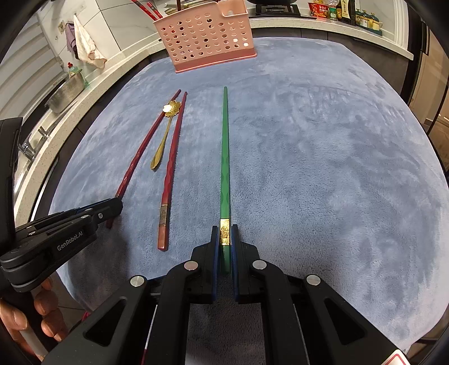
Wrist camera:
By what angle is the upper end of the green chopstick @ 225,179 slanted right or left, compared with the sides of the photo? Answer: 0 degrees
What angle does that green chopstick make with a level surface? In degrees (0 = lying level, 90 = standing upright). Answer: 0 degrees
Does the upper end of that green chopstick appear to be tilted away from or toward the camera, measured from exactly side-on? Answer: away
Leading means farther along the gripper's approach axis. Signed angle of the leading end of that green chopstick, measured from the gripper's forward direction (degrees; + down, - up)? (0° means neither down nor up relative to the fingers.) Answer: -45
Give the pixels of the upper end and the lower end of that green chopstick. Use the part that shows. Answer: 225,86 and 225,273
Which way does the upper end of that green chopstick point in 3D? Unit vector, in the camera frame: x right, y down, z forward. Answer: (0.00, -0.85, 0.53)
